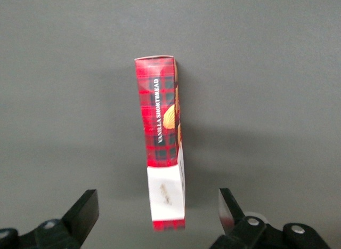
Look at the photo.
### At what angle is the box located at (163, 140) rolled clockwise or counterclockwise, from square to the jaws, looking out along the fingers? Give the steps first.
Ends: lower (169, 229); upper (157, 55)
Axis, upper to lower (right, down, forward): [0.06, 0.96, 0.26]
Fingers: [0.00, -0.17, 0.99]
Result: counterclockwise by 3°

